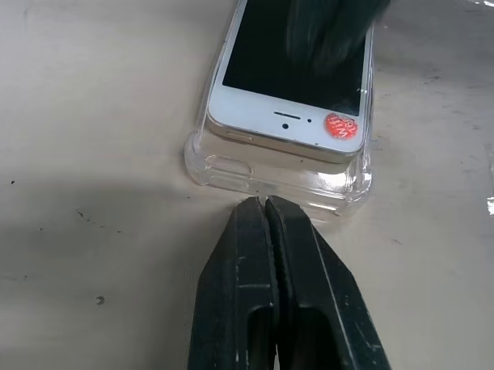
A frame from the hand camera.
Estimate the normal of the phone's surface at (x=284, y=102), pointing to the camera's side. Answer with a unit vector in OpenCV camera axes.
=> x=0.12, y=-0.42, z=-0.90
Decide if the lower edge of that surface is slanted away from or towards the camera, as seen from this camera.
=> towards
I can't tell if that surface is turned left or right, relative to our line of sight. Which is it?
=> right
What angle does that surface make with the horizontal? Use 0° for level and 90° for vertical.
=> 4°
